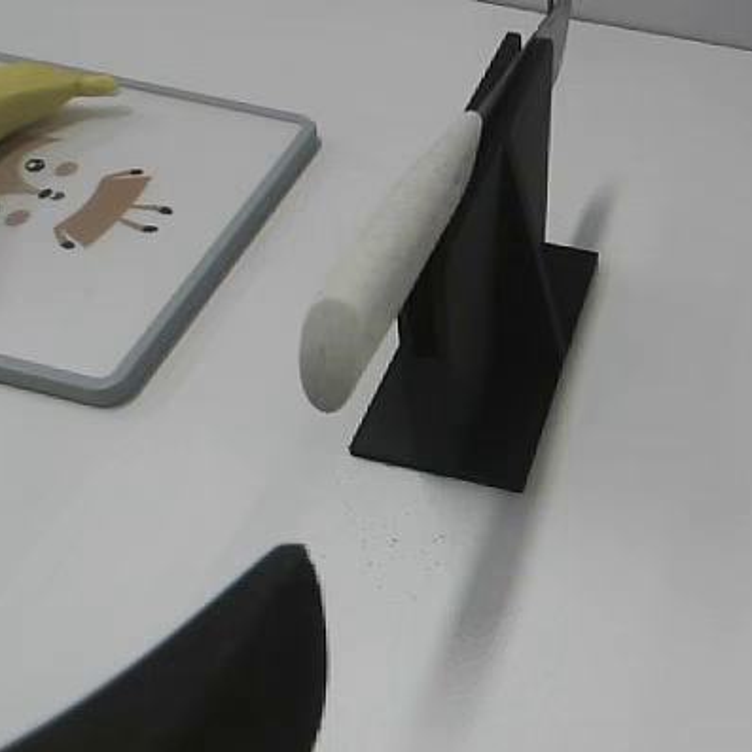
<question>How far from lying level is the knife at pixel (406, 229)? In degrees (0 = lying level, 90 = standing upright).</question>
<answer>4°.</answer>
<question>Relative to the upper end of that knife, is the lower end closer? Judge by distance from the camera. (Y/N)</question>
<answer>Y</answer>
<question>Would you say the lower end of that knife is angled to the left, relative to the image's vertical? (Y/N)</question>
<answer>Y</answer>
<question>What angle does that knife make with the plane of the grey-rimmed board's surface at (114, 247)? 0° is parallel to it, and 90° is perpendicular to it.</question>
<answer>4°.</answer>
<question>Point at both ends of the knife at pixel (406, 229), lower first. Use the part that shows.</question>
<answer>(297, 397) and (517, 54)</answer>
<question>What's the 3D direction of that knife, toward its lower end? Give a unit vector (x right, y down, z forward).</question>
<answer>x=-0.38, y=0.67, z=-0.64</answer>
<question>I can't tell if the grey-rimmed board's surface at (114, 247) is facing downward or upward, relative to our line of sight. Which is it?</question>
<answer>Upward.</answer>
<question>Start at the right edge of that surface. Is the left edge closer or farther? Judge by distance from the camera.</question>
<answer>Farther.</answer>
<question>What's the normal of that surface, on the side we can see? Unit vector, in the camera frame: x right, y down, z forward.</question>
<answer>x=-0.10, y=-0.66, z=-0.74</answer>
